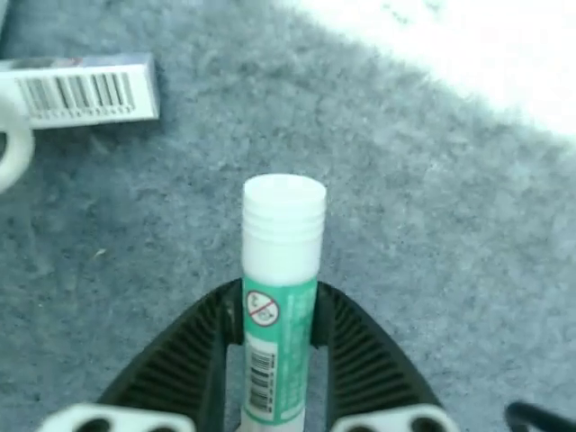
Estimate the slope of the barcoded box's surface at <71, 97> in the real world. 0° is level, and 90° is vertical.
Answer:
12 degrees
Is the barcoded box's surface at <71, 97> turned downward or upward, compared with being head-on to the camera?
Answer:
down
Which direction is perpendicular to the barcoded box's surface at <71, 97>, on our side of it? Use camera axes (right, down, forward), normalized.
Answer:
(0.12, 0.53, -0.84)
